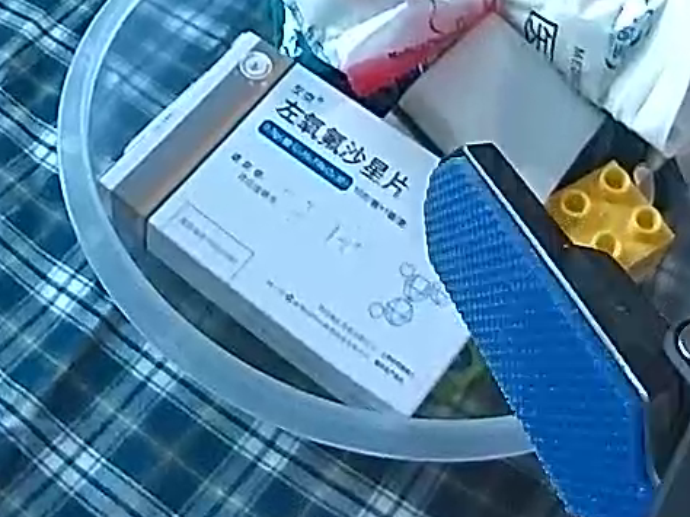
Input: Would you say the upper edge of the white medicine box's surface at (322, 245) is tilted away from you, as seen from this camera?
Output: yes
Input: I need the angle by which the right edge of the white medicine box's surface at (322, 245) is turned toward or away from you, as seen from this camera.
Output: away from me by 9°
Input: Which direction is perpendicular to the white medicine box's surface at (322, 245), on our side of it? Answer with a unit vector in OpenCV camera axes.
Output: x=0.16, y=-0.32, z=-0.93
